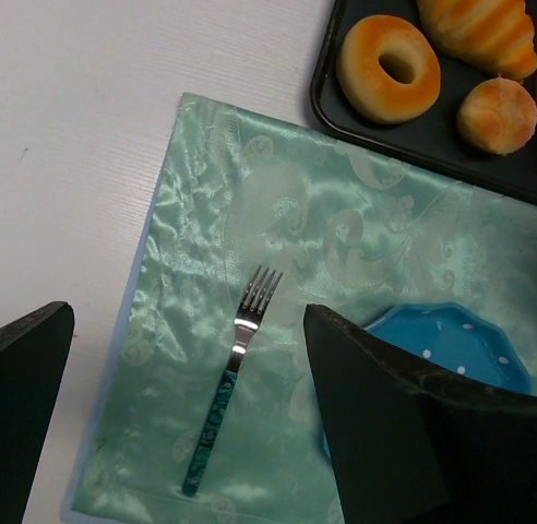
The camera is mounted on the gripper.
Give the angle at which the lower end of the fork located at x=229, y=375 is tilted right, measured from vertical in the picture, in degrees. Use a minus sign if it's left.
-19
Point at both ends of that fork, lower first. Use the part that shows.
x=188, y=495 and x=266, y=267
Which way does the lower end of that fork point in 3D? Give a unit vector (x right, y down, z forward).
x=-0.31, y=0.94, z=-0.14
